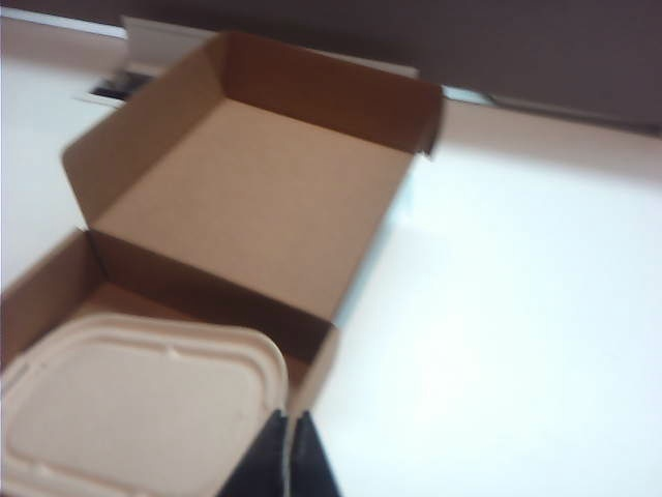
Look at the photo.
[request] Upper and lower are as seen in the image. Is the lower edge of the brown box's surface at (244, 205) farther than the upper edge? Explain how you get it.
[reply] Normal (right, down, forward): [0.04, -0.62, -0.78]
Result: nope
